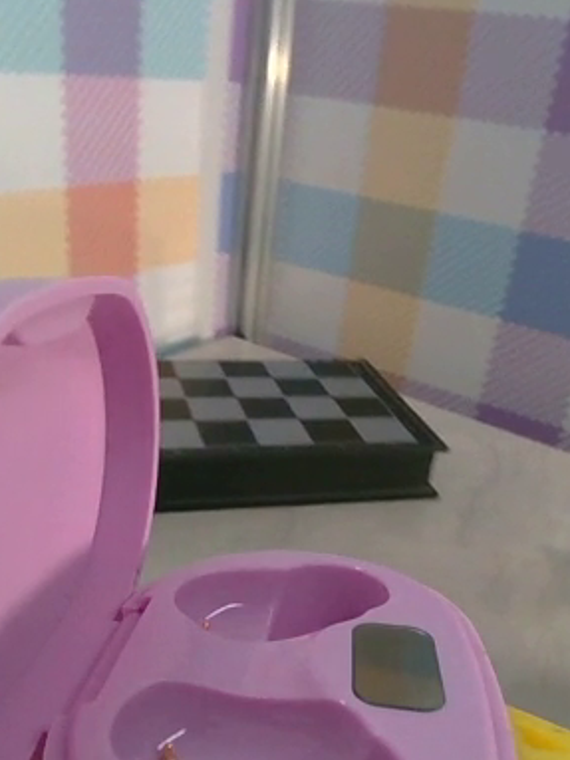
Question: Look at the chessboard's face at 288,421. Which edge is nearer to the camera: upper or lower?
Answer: Lower.

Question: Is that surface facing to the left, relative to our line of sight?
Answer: No.

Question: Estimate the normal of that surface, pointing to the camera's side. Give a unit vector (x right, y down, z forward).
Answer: x=0.11, y=-0.92, z=-0.37

